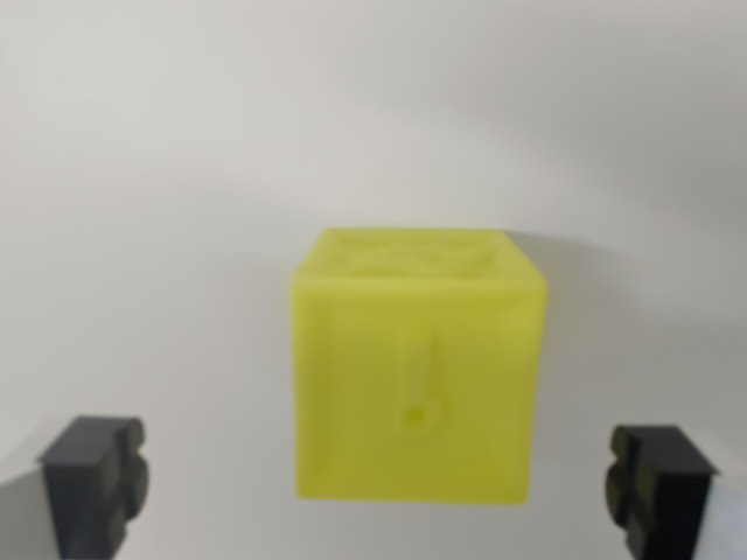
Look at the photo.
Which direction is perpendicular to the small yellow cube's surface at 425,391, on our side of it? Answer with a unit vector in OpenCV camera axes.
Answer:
x=0.00, y=0.26, z=-0.96
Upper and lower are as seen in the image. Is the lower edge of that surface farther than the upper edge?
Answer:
Yes
